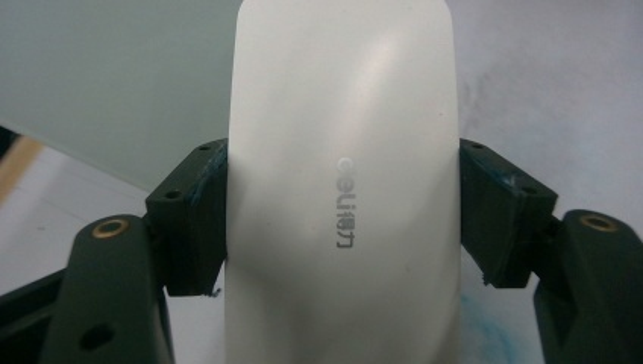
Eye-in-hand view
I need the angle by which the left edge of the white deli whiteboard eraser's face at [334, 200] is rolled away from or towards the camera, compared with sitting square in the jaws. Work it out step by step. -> Normal (right, down, forward): [0.02, 0.04, -1.00]
Line between the fingertips: [1.00, 0.00, 0.00]
Result: towards by 1°
